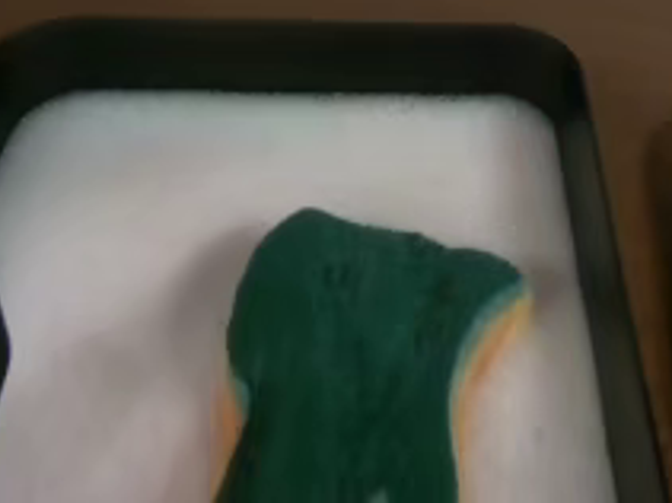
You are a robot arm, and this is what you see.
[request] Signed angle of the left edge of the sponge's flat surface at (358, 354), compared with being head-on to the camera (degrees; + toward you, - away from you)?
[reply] -5
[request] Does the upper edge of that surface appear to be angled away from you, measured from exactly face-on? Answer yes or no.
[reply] yes
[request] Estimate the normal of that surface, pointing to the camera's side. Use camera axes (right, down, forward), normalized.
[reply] [-0.08, -0.64, -0.76]
